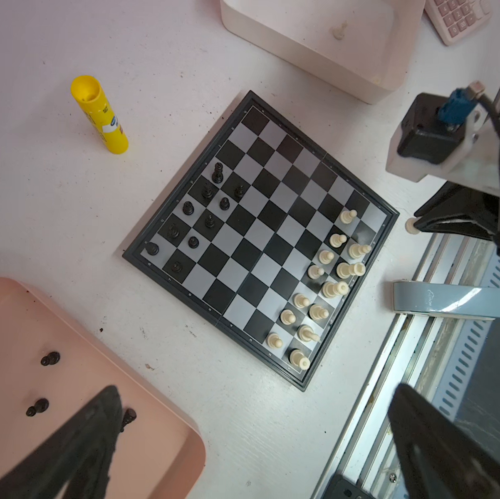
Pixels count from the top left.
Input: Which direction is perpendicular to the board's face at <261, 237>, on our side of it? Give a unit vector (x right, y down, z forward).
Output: [0.17, -0.13, -0.98]
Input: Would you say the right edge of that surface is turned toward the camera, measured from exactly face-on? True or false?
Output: False
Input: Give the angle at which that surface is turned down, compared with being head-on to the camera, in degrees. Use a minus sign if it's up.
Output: -10
